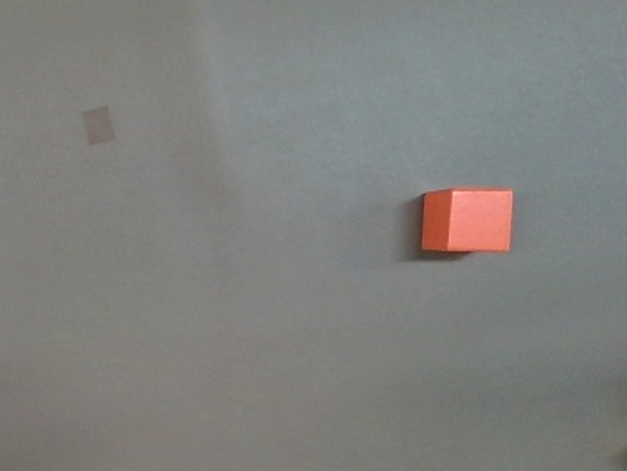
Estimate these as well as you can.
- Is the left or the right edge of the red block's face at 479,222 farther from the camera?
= right
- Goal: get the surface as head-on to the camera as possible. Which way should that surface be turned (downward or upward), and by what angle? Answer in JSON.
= {"turn": "down", "degrees": 4}
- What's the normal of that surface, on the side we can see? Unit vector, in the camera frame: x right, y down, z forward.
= x=0.32, y=-0.05, z=-0.95
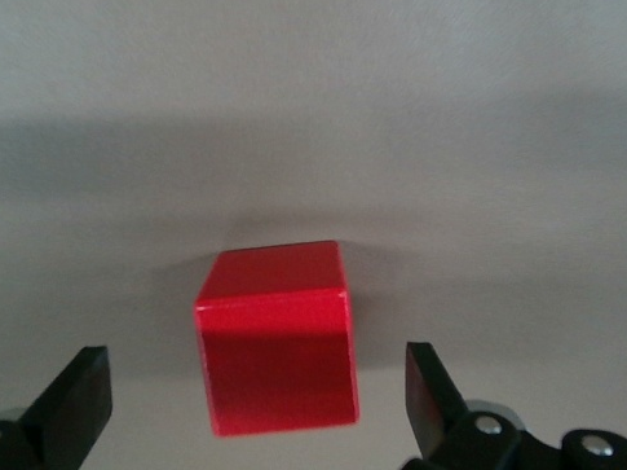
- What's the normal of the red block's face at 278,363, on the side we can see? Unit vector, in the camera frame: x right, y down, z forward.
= x=0.01, y=0.30, z=-0.95
